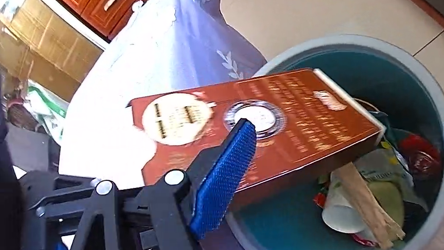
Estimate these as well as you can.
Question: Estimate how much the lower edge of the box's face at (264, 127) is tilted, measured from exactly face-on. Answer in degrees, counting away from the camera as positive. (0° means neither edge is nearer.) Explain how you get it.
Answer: Normal (right, down, forward): (-0.04, -0.71, -0.70)
Result: -45

